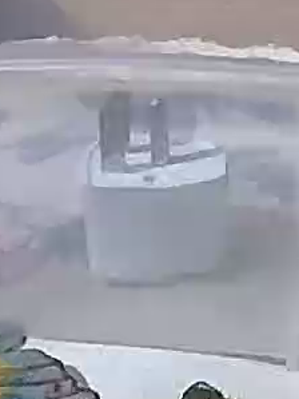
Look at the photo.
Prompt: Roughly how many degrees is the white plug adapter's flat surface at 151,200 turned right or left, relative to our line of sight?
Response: Left by 13°.

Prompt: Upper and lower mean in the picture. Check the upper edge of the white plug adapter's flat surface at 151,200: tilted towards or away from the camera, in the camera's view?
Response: Towards the camera.

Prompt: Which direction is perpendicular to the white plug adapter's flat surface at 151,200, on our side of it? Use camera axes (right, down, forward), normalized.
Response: [-0.20, 0.46, -0.86]

